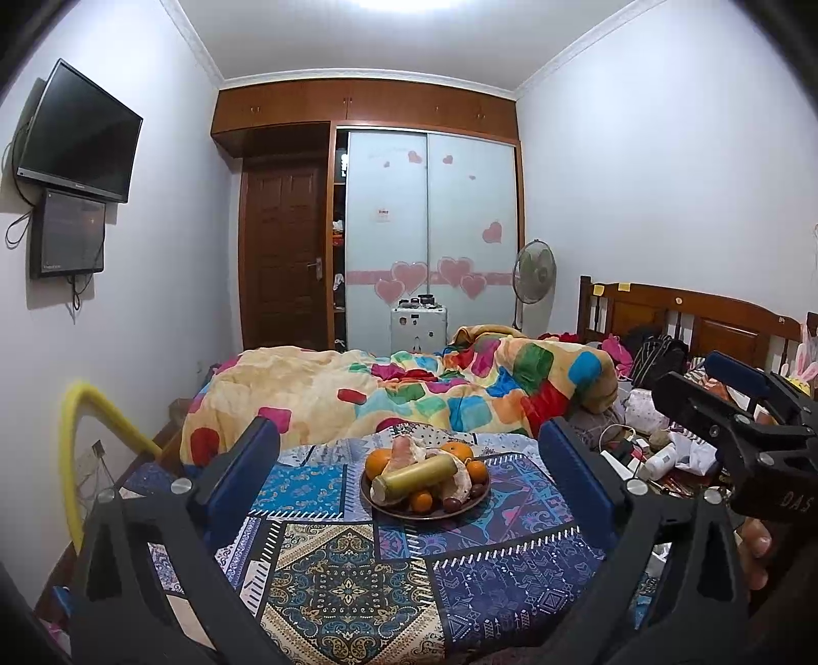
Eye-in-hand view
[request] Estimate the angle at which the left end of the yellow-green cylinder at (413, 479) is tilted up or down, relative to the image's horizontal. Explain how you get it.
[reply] Ends: left (371, 495); right (454, 461)
Result: 22° down.
